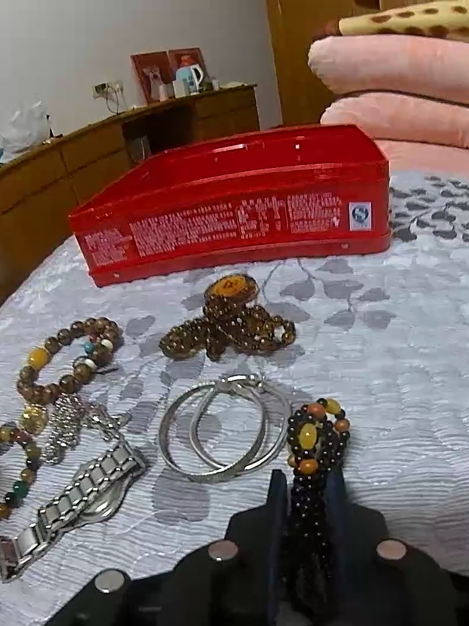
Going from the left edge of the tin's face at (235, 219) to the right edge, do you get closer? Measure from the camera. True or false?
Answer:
true
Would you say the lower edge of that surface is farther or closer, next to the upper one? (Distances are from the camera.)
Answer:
farther
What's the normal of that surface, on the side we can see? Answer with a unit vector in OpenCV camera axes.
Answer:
[-0.17, 0.58, -0.80]
